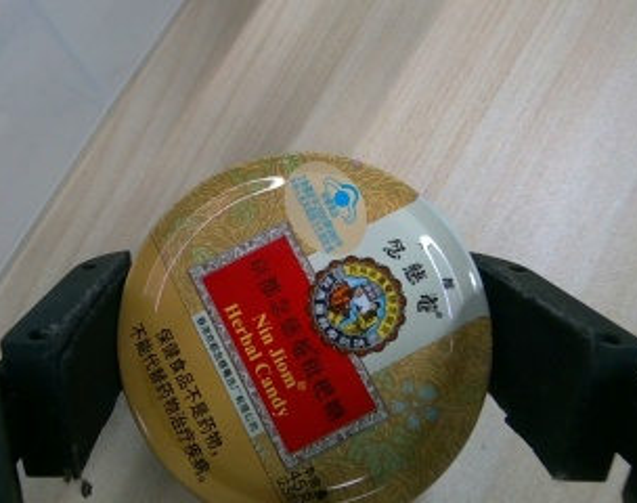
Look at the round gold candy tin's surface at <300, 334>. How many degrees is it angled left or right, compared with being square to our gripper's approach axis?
2 degrees left

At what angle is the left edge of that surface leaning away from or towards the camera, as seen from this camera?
3 degrees towards

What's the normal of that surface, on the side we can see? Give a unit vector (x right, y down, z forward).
x=0.10, y=-0.09, z=-0.99

